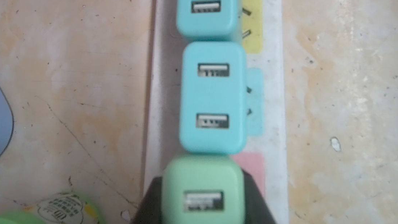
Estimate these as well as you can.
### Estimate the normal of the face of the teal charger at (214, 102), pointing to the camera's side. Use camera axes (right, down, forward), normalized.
(-0.16, 0.01, -0.99)

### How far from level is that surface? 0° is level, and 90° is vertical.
3°

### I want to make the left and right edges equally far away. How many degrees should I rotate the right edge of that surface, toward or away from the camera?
turn it away from the camera by 5°

